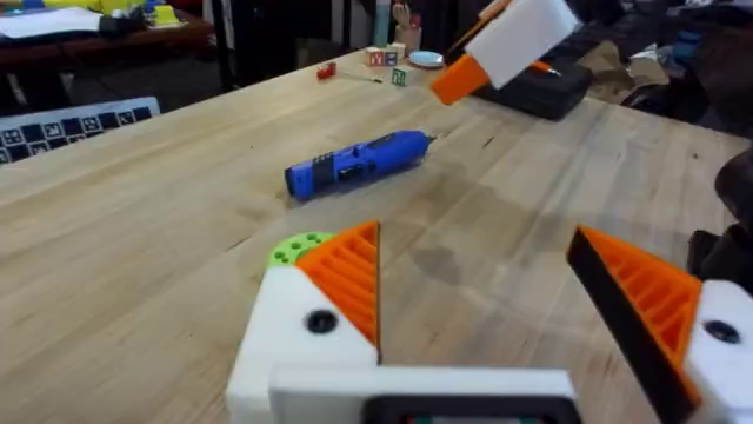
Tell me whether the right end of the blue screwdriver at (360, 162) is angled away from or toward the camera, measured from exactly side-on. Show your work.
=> Ends: right (433, 139); left (286, 185)
Axis, left to right (right, down, forward): x=0.83, y=-0.31, z=0.46
Result: away from the camera
